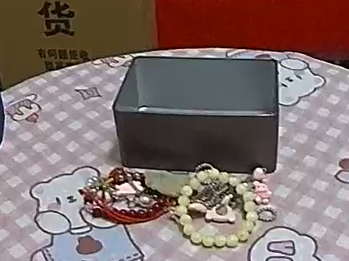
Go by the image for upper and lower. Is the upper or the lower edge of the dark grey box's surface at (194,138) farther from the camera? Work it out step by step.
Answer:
Normal (right, down, forward): [-0.15, 0.62, -0.77]
Result: lower
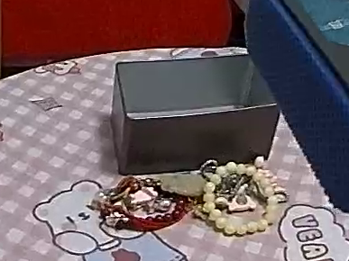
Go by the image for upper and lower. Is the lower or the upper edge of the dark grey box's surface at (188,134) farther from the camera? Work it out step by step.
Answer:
Normal (right, down, forward): [0.20, 0.61, -0.77]
Result: lower
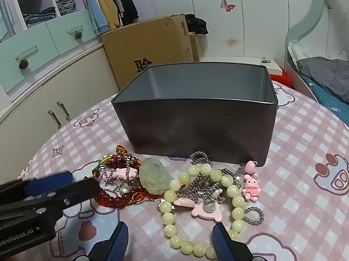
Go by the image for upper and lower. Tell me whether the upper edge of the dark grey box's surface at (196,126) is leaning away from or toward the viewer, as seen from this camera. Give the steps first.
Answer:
Normal (right, down, forward): [-0.29, 0.62, -0.73]
Result: toward
